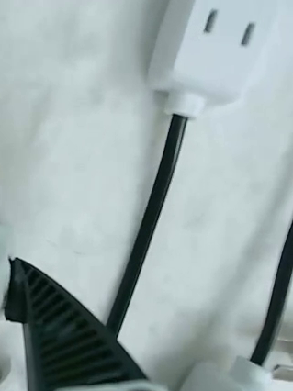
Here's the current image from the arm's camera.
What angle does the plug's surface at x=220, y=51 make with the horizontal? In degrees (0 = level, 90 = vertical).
4°
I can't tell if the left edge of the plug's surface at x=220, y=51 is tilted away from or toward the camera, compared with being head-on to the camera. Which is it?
toward
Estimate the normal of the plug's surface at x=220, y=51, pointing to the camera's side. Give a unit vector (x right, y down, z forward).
[0.40, 0.15, -0.90]
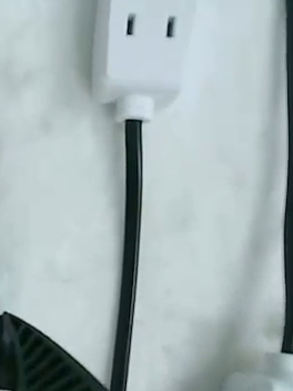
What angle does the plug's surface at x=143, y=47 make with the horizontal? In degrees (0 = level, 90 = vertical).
6°
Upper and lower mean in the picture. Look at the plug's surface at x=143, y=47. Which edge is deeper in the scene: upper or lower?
upper
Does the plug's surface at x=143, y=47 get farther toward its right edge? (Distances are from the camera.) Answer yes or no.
yes
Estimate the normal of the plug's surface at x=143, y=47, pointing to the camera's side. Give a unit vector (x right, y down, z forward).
[0.23, -0.12, -0.97]
